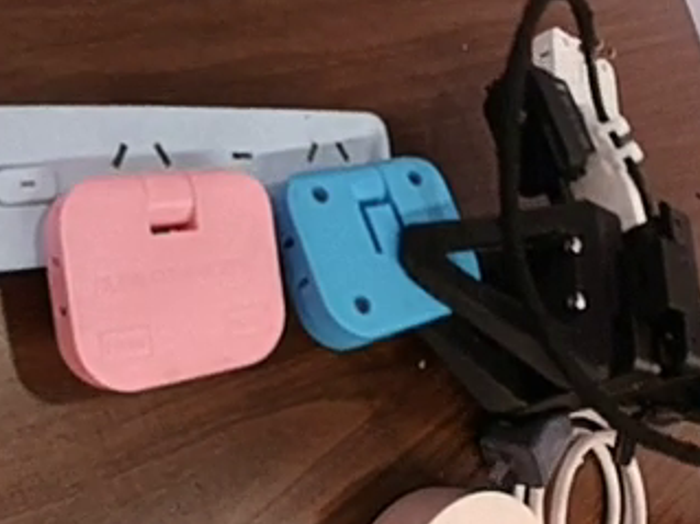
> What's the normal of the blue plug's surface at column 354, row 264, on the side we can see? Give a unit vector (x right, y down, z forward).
[0.51, -0.34, -0.79]
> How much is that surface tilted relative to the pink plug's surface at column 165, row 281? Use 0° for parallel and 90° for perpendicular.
15 deg.
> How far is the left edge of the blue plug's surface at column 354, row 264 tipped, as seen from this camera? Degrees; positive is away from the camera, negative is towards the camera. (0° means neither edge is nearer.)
-33
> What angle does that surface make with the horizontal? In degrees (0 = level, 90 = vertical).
12 deg.
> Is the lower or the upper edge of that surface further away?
The upper edge.
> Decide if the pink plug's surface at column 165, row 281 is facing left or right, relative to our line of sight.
Right.
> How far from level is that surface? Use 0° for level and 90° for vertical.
3 deg.
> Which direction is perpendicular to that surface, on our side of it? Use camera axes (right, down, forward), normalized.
[0.65, -0.11, -0.75]
